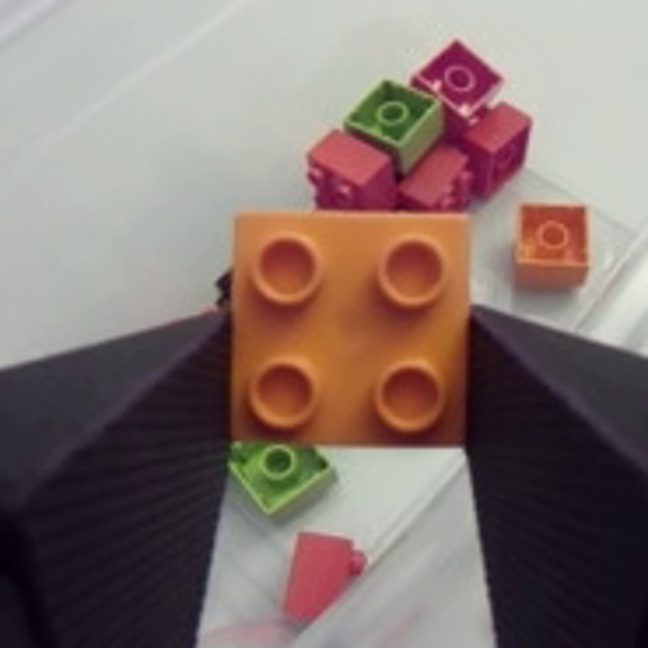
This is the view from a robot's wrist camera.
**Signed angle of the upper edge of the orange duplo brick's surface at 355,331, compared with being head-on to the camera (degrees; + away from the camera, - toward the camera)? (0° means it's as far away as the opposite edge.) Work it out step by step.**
Normal (right, down, forward): [-0.03, 0.07, -1.00]
Result: -4

